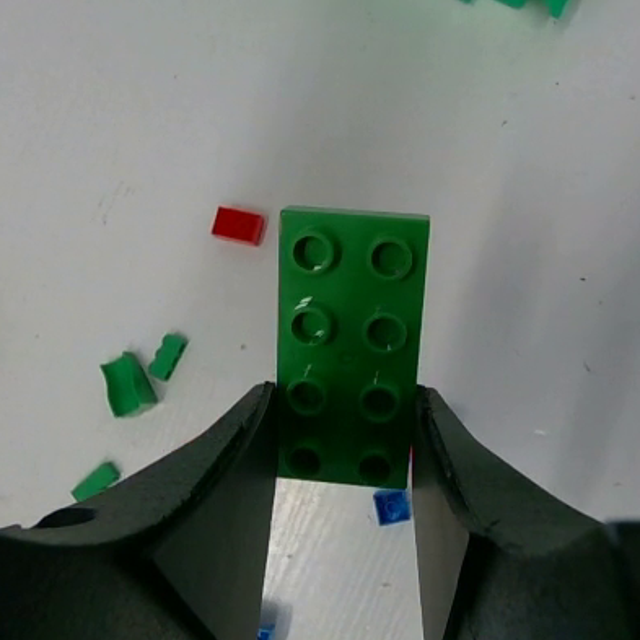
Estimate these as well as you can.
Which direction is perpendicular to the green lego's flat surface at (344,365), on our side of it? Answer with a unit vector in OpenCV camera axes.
(-0.18, 0.23, -0.96)
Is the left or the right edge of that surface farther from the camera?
the left edge
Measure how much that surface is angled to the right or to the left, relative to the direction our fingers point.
to the left by 7°
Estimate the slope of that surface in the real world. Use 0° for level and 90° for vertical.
21°
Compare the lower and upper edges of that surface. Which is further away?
the lower edge
